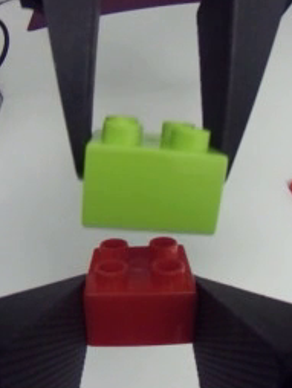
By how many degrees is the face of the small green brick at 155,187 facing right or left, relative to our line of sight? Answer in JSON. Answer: {"direction": "right", "degrees": 4}
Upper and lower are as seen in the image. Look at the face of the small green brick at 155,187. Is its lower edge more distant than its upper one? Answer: yes
